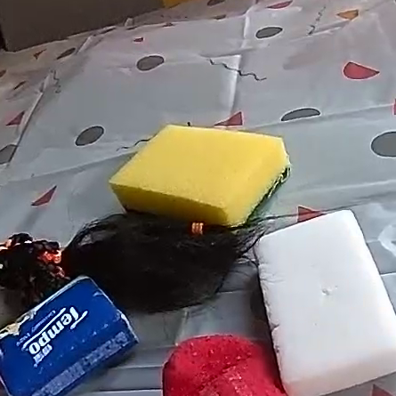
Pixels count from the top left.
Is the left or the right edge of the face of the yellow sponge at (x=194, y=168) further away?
the left edge

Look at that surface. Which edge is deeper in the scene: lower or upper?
the upper edge

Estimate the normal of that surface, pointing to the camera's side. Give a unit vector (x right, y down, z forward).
[-0.32, -0.73, -0.61]

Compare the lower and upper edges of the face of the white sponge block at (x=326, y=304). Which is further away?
the upper edge

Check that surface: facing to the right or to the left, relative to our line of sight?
to the left

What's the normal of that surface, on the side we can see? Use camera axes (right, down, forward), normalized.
[-0.34, -0.73, -0.59]

